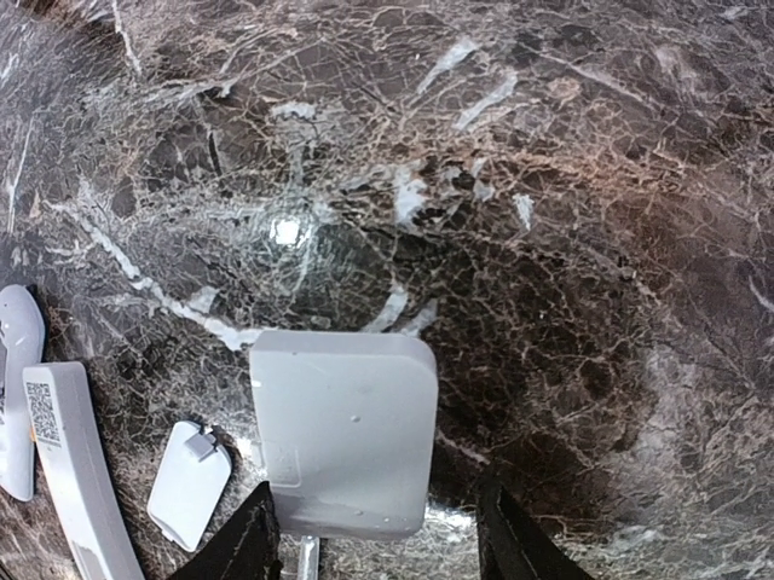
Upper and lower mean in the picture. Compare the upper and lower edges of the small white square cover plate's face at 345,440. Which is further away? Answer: the lower edge
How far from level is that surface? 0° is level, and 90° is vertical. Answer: 20°
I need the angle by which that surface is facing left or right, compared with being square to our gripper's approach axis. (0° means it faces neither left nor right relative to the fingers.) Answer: left by 3°
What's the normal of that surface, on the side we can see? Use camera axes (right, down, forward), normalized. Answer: x=-0.02, y=0.26, z=-0.96
